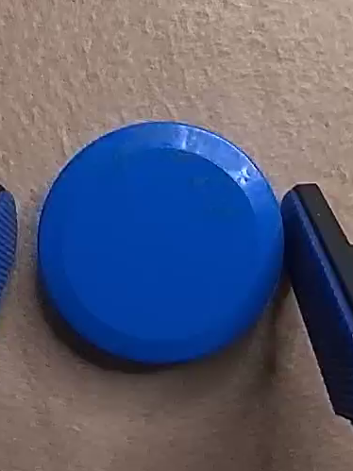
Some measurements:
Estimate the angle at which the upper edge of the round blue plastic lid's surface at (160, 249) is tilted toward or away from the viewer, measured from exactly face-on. toward the viewer by 9°
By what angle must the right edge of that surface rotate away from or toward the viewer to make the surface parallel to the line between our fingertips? turn it away from the viewer by 3°
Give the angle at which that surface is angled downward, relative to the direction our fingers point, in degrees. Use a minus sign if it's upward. -26
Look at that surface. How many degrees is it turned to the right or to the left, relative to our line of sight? to the left by 2°
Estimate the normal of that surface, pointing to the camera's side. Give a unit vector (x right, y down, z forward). [0.00, 0.14, -0.99]
